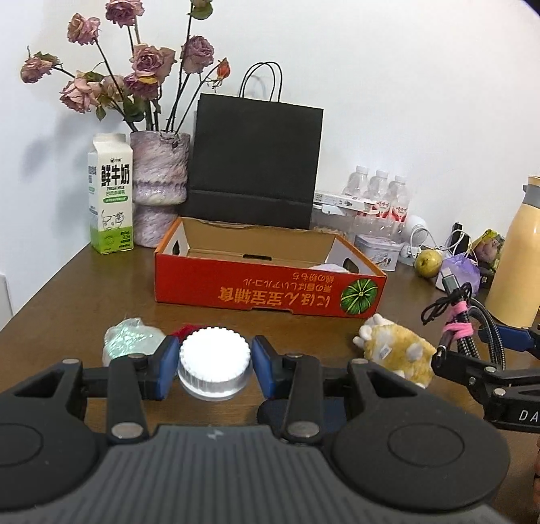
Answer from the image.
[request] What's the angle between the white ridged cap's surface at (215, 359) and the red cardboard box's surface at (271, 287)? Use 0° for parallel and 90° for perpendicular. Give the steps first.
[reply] Normal (right, down, forward): x=0.13, y=-0.80, z=-0.58
Other normal: x=0.13, y=0.39, z=-0.91
Result: 76 deg
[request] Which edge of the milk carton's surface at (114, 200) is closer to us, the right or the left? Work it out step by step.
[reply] Normal (right, down, forward): x=0.74, y=0.32, z=-0.59
Result: The left edge
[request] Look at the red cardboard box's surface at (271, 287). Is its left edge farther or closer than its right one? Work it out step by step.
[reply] Normal (right, down, forward): x=0.13, y=0.39, z=-0.91
Result: Closer
